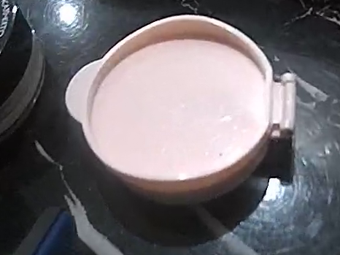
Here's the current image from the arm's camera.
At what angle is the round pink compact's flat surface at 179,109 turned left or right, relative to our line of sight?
12° left
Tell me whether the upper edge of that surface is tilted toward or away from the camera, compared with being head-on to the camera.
away
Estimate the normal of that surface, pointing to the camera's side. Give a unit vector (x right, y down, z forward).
x=-0.20, y=-0.53, z=-0.82
